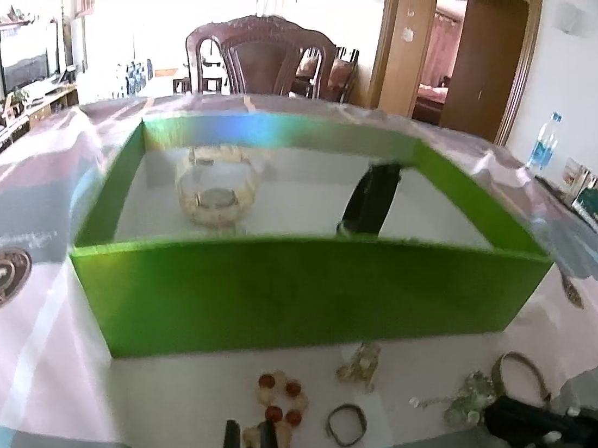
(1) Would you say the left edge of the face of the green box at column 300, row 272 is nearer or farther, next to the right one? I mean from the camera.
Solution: nearer
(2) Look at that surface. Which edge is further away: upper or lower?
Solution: lower
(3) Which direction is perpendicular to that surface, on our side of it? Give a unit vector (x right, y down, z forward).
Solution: [0.23, 0.55, -0.80]
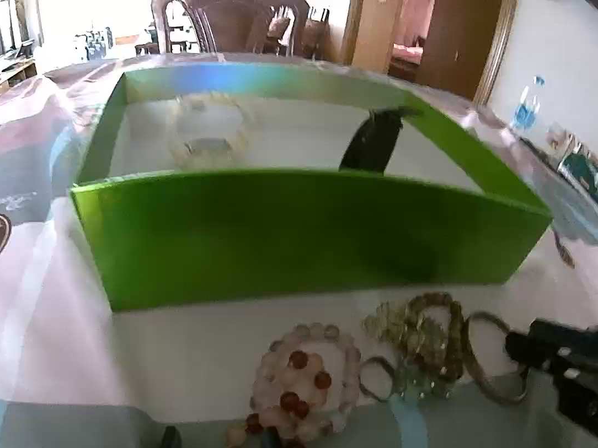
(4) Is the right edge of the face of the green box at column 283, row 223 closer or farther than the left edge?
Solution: farther
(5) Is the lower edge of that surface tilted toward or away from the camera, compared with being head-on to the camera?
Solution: away
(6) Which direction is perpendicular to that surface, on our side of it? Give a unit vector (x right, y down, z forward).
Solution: [0.29, 0.63, -0.72]
